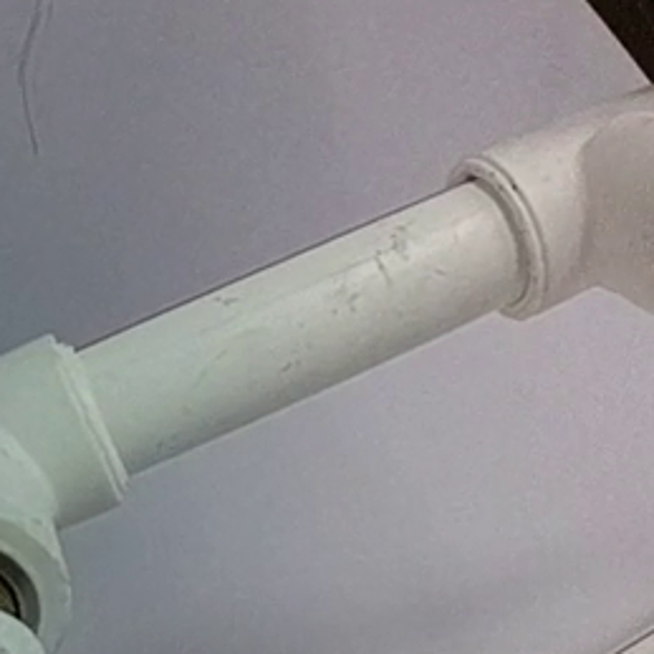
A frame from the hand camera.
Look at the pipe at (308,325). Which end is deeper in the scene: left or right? The right end
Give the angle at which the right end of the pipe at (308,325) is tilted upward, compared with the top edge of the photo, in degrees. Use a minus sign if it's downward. 24
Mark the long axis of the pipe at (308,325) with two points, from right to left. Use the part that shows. (513,234) and (102,415)
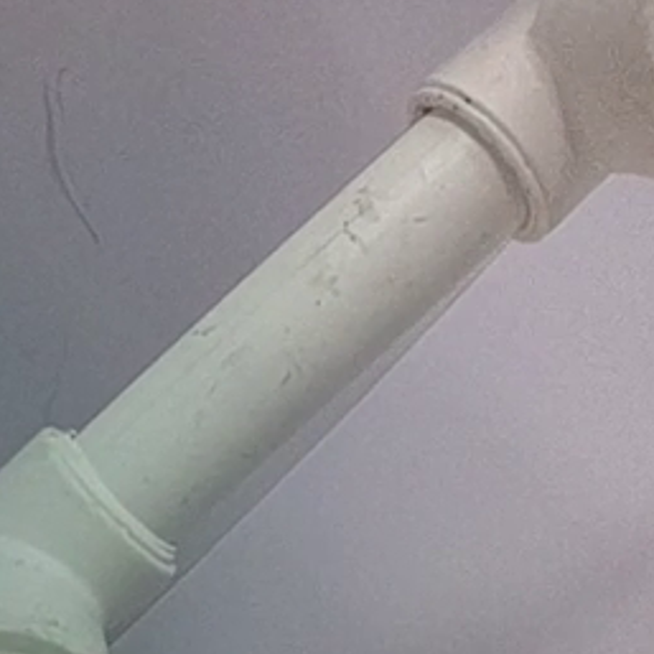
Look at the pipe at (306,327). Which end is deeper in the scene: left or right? The right end
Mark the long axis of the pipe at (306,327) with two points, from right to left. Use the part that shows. (488,152) and (122,500)
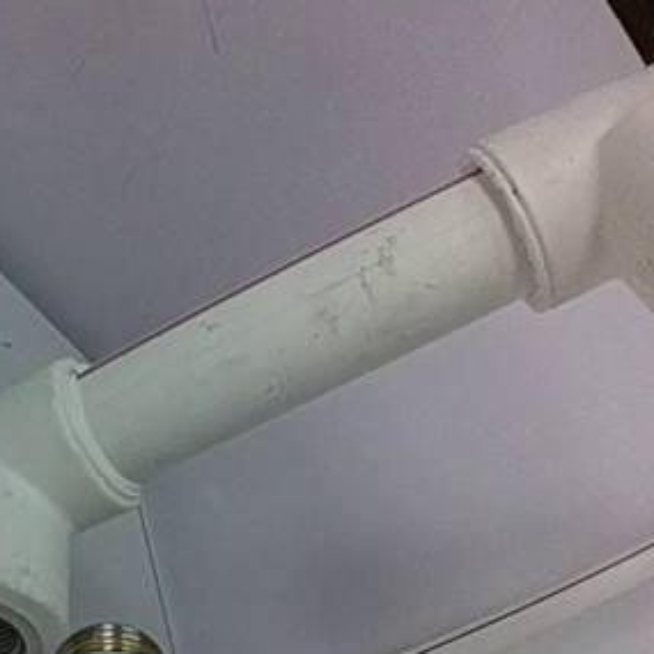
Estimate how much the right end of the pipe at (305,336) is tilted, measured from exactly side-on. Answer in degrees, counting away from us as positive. 1
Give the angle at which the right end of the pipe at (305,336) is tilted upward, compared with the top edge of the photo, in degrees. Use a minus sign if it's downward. 26
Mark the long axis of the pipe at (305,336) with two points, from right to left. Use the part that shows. (515,235) and (96,439)
